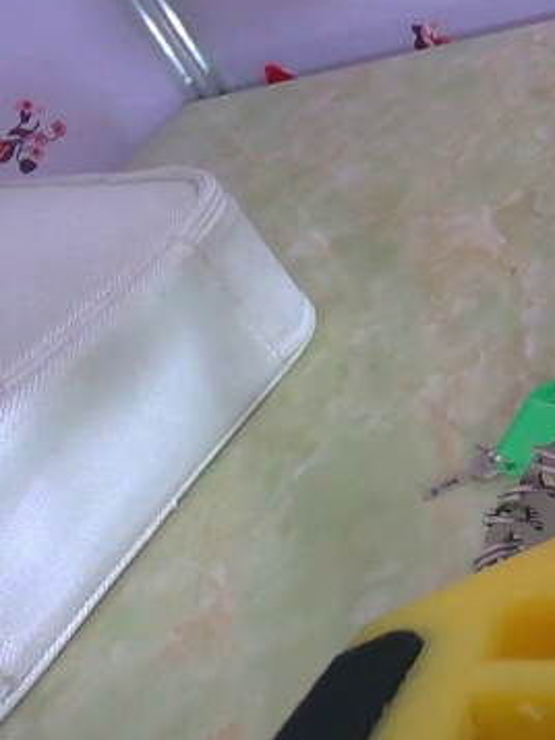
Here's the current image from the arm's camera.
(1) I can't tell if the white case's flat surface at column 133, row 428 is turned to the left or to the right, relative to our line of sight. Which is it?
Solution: right
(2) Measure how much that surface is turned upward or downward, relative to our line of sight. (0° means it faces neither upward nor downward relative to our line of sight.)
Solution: 8° down
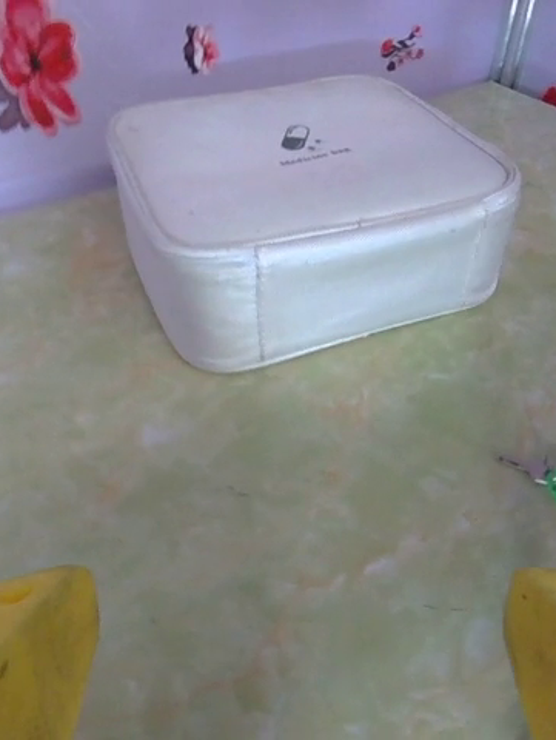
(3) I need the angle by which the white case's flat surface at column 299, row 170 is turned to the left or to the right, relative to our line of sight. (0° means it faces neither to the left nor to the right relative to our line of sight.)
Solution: 3° right
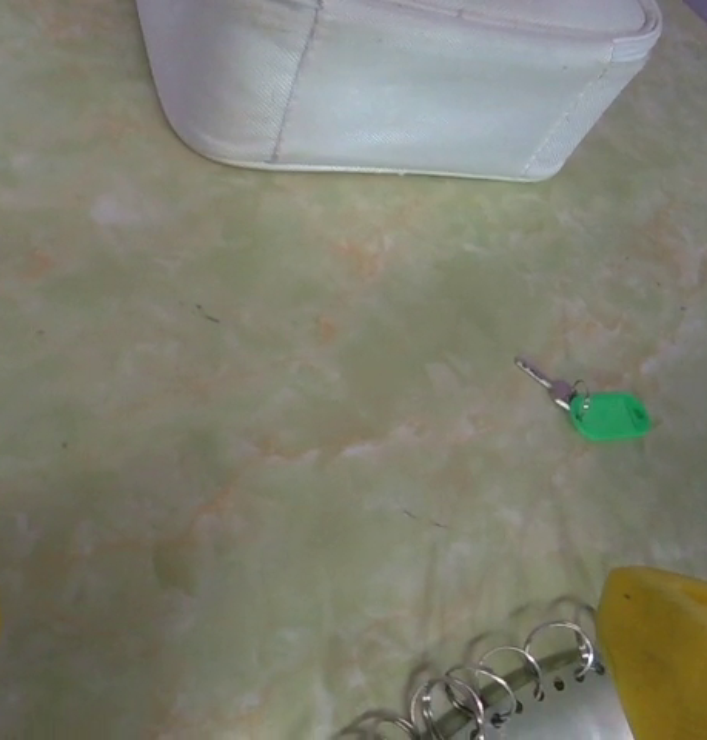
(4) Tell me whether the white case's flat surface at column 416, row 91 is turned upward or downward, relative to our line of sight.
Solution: down
